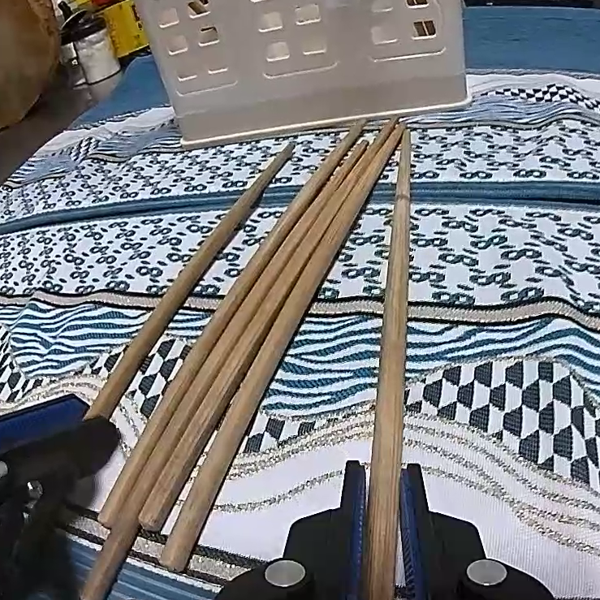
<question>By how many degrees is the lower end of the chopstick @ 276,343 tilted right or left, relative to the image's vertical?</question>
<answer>left by 27 degrees</answer>
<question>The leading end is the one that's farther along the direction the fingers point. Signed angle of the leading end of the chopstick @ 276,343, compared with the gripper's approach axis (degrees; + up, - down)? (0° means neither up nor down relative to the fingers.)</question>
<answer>39</answer>
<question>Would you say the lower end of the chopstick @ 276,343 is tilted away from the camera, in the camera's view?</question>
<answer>nope</answer>
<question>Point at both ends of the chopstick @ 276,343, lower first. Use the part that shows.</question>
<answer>169,568 and 398,125</answer>
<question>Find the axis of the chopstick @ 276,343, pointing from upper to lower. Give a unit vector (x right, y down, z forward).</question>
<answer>(-0.38, 0.71, -0.59)</answer>
